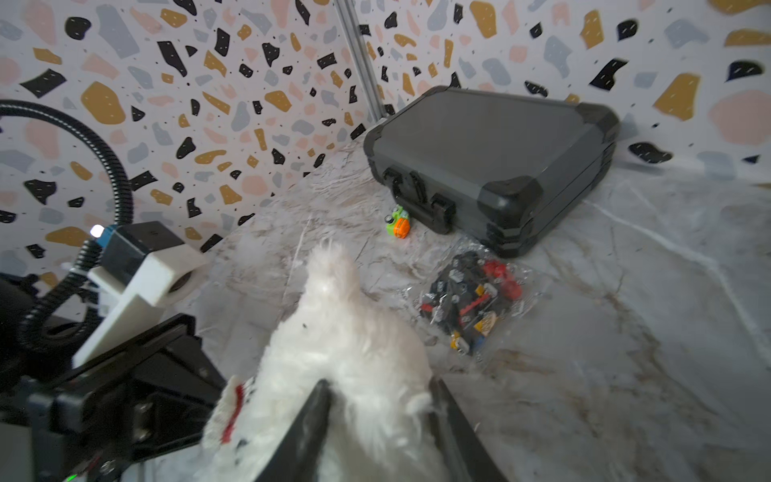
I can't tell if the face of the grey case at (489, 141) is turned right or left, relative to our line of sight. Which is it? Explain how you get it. Normal (right, down, forward): (-0.31, -0.66, -0.69)
Result: left
